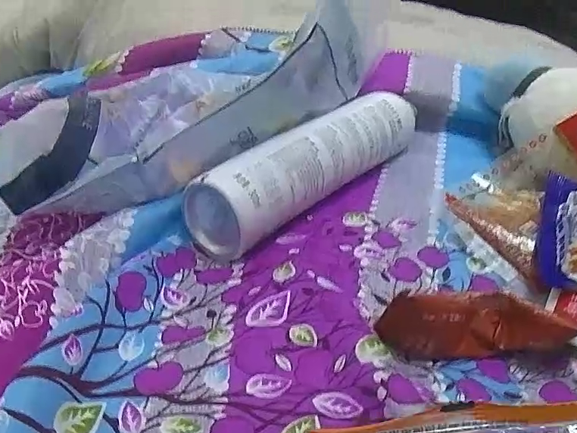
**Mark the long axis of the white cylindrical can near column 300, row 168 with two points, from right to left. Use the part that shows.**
column 414, row 109 and column 193, row 238

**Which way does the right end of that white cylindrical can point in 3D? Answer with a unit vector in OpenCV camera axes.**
(0.65, -0.44, 0.62)

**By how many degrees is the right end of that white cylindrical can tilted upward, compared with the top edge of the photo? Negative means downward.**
30

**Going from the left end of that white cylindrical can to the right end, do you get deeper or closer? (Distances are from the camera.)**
deeper

